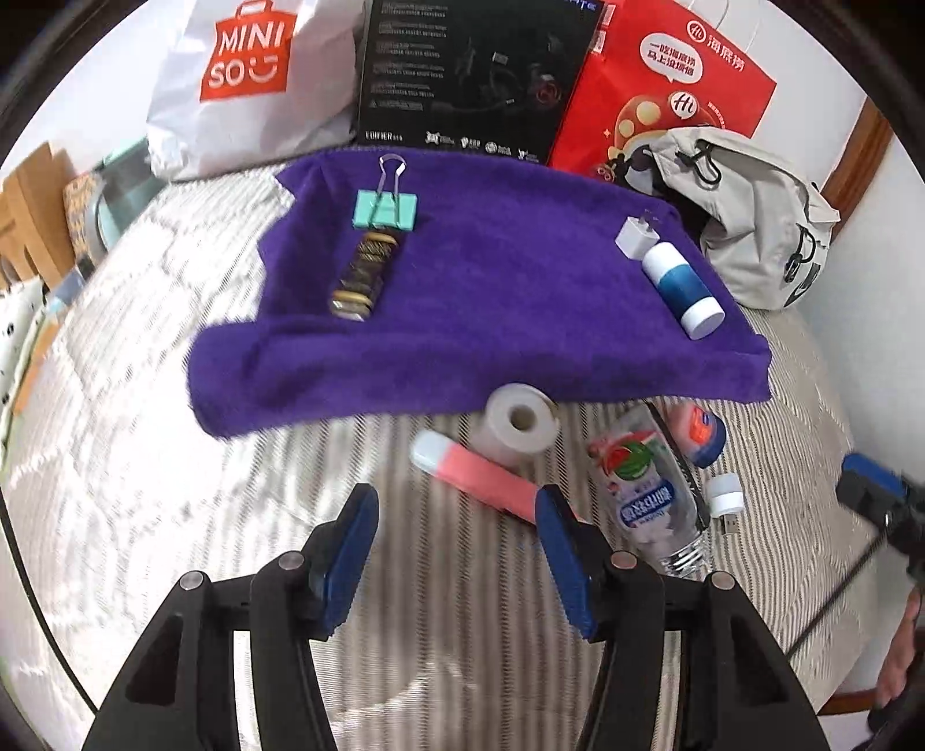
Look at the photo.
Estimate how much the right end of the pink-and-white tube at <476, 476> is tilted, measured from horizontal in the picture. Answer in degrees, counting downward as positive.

27

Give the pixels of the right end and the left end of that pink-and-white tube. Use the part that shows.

<541, 509> and <412, 442>

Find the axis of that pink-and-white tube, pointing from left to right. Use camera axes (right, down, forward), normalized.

[0.89, 0.44, -0.14]

